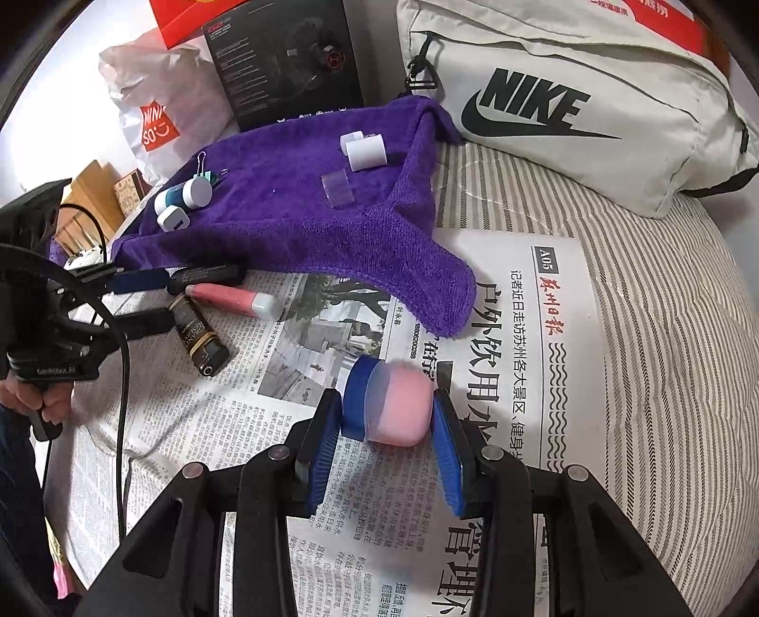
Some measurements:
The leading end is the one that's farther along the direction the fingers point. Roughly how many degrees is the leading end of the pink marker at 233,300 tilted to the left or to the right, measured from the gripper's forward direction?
74 degrees left.
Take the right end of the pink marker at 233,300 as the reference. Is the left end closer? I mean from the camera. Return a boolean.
False
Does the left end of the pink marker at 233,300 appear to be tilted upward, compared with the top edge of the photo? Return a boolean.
True
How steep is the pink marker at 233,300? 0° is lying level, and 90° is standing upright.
3 degrees.
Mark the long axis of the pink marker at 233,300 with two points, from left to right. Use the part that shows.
185,288 and 283,311
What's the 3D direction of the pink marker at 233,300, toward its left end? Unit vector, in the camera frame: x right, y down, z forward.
x=-0.95, y=-0.19, z=0.25
